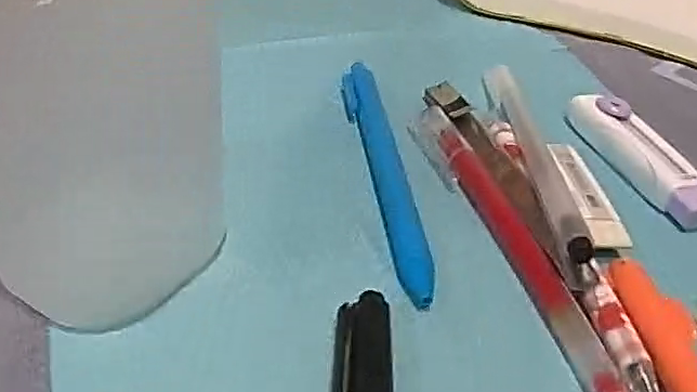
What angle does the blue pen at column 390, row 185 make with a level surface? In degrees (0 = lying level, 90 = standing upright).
1 degree
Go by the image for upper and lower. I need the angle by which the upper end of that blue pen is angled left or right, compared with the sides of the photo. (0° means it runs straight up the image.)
Left by 17 degrees
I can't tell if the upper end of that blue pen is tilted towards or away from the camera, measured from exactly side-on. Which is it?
Away
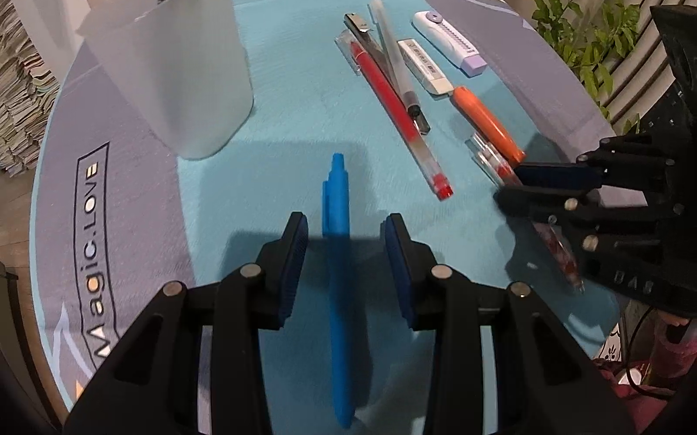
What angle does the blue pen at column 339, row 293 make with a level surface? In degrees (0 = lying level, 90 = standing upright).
1 degree
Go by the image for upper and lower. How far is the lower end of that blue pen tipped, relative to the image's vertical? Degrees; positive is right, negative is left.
3
